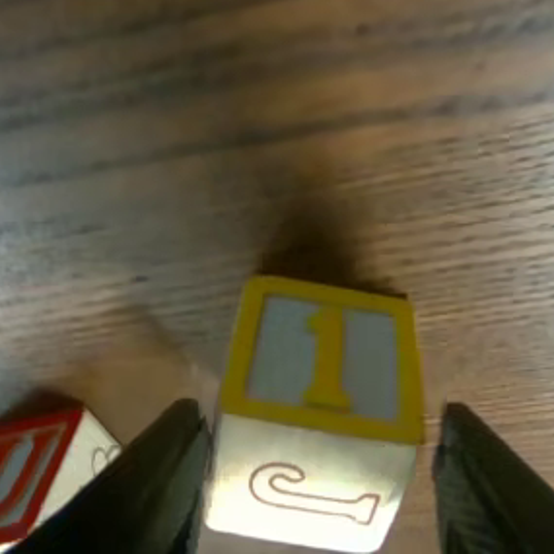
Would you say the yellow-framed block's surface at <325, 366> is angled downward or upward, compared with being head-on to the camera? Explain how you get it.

Normal (right, down, forward): [0.08, -0.69, -0.72]
Result: up

